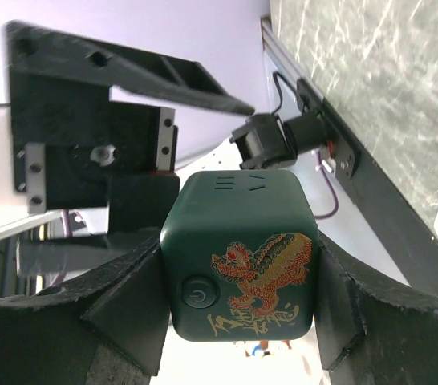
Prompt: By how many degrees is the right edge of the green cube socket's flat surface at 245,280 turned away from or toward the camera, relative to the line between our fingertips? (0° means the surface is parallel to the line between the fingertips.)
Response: toward by 2°

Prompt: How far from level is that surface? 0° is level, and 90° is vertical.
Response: 75°

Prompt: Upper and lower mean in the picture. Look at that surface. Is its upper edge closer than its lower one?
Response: yes

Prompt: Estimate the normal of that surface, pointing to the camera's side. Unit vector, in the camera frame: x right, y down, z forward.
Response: x=-0.16, y=0.31, z=-0.94

